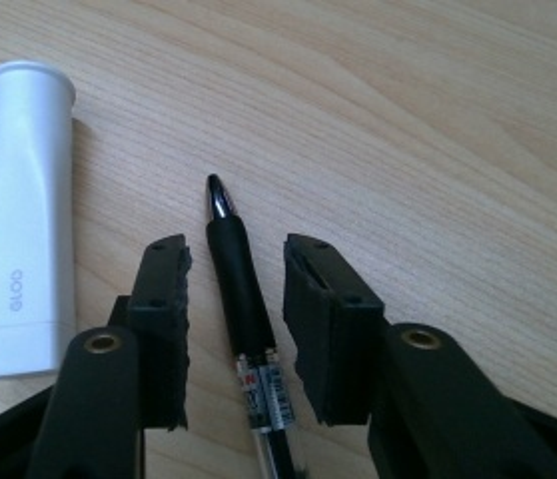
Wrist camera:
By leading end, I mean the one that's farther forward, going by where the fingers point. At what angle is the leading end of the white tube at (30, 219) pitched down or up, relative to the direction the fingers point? 54 degrees up
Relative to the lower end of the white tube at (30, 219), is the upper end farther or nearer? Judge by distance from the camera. farther
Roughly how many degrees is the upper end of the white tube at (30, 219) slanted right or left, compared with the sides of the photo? 0 degrees
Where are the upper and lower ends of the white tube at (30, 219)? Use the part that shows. (32, 62) and (30, 374)
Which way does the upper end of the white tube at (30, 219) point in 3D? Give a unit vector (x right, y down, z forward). x=-0.17, y=-0.94, z=0.29
